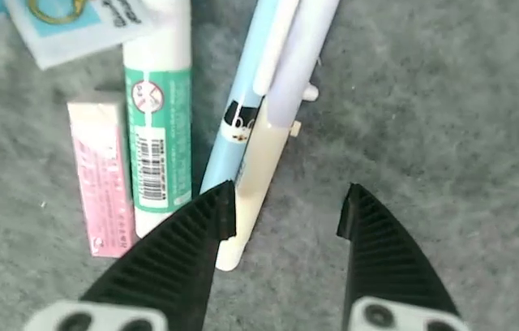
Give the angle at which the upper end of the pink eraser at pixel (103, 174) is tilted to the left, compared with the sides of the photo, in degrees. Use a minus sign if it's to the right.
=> 8
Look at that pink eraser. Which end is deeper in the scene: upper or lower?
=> The lower end.
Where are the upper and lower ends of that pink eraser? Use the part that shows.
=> (92, 91) and (114, 258)
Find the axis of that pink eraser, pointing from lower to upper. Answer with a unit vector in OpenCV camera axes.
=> [0.03, -0.90, -0.43]
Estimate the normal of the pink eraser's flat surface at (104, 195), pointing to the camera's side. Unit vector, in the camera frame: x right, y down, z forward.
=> [0.05, 0.45, -0.89]
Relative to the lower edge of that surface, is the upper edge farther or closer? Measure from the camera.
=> Closer.
